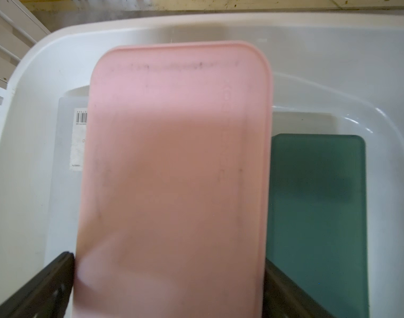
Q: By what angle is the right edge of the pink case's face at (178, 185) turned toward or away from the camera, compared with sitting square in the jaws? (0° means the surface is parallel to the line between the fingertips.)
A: 9 degrees toward
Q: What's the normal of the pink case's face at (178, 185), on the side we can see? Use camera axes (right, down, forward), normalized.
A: x=0.08, y=-0.02, z=-1.00
